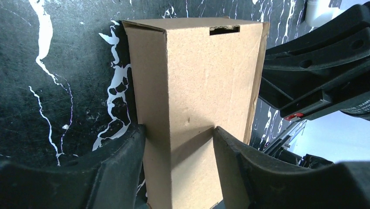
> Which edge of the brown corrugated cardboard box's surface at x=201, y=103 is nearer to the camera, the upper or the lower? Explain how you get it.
Normal (right, down, forward): (0.65, 0.33, -0.68)
Result: The upper edge.
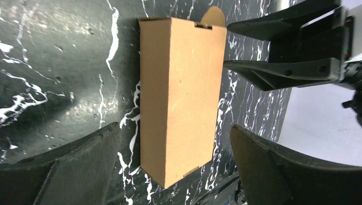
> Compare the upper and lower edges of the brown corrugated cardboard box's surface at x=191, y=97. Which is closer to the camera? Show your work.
Normal (right, down, forward): (0.71, 0.24, -0.66)
Result: The upper edge.
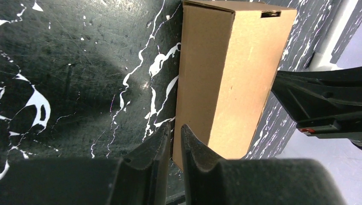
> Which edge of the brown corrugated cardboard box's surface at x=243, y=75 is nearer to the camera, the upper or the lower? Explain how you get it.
Normal (right, down, forward): (0.63, 0.44, -0.64)
Result: The upper edge.
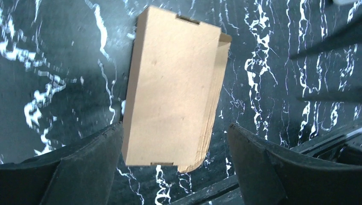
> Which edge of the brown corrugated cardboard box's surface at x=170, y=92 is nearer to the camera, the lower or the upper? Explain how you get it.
Normal (right, down, forward): (0.39, 0.20, -0.90)
Result: The upper edge.
